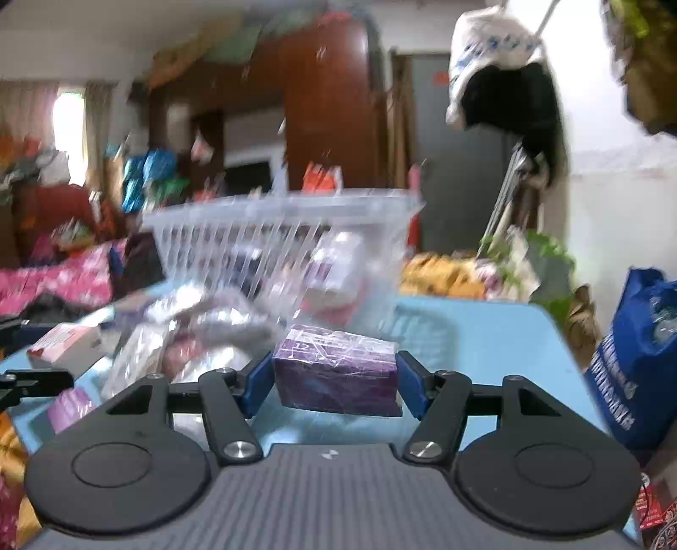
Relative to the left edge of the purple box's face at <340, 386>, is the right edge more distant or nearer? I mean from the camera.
nearer
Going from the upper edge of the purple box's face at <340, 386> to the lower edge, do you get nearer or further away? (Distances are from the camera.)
further away
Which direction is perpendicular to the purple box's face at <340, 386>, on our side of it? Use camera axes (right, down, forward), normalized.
[-0.13, 0.22, -0.97]
